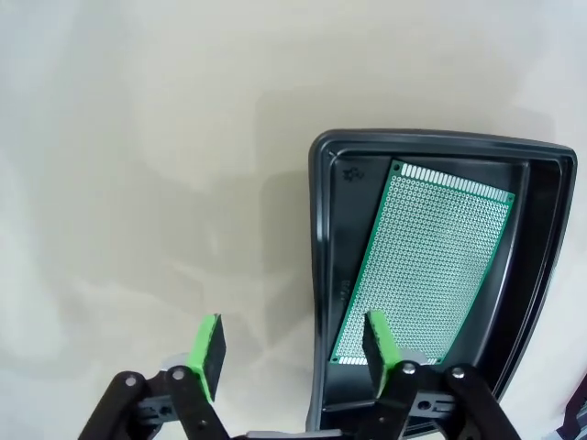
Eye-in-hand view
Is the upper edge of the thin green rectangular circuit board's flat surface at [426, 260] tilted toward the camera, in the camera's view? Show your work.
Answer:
Normal (right, down, forward): (0.06, 0.35, -0.93)
Result: yes
